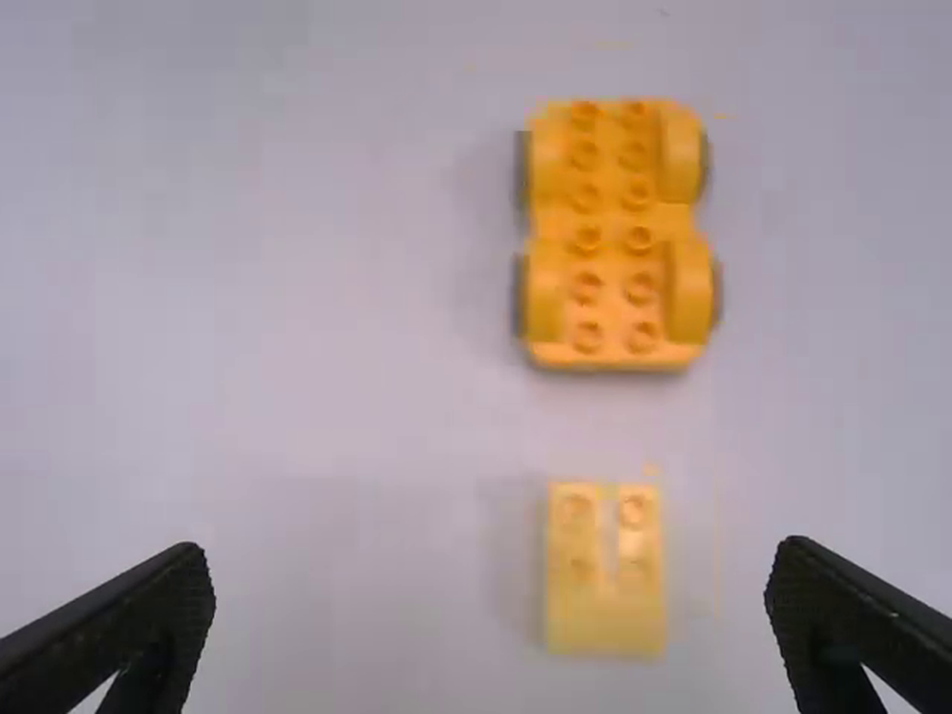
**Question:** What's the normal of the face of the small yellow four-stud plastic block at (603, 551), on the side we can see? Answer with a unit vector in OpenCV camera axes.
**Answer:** (-0.08, -0.29, -0.95)

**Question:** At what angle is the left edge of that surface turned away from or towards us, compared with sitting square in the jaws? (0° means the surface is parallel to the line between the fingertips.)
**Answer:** 3° away

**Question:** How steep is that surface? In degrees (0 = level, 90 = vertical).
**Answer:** 1°

